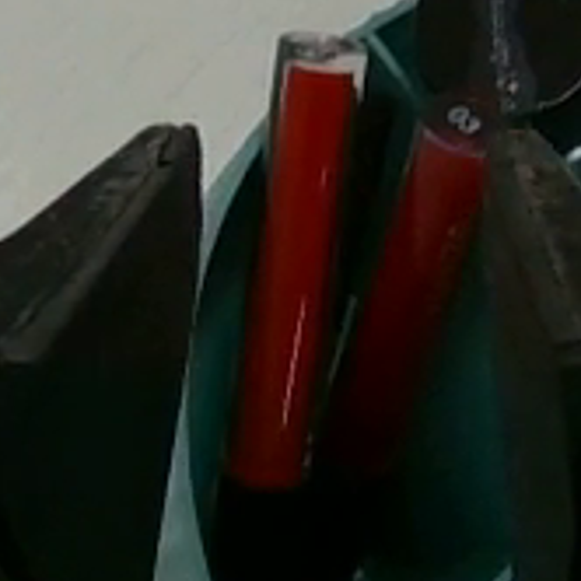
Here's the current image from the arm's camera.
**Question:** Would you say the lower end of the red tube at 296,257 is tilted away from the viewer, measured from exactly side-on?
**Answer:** yes

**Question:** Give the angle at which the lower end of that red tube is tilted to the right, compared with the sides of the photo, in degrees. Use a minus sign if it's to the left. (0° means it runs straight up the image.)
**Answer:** -7

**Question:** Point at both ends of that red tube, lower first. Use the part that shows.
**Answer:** 266,489 and 323,37

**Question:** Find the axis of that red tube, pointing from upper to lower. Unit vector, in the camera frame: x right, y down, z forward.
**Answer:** [-0.12, 0.95, 0.29]

